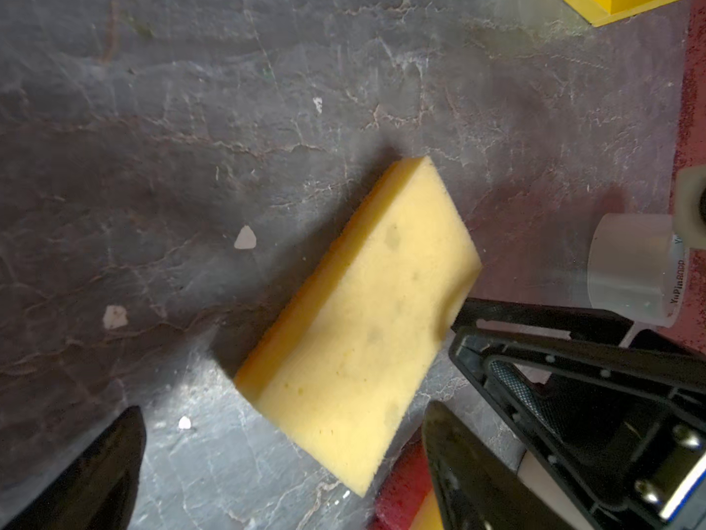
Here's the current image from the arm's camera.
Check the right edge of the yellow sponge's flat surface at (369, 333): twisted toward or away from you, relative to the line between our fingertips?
away
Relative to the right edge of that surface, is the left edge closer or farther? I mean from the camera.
closer
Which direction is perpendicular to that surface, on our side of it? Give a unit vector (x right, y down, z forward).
x=0.67, y=0.14, z=-0.73
